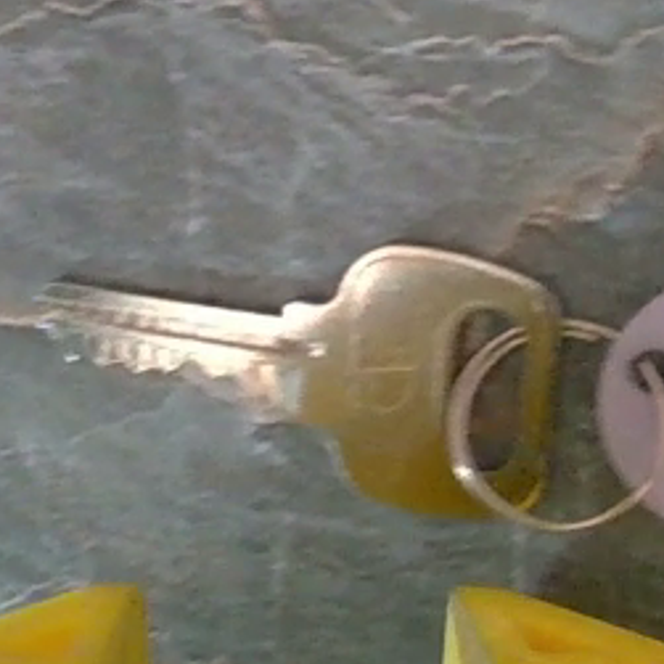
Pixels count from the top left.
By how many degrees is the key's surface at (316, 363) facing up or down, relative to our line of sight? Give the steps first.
Normal (right, down, forward): [-0.38, 0.21, -0.90]
Result: 15° down
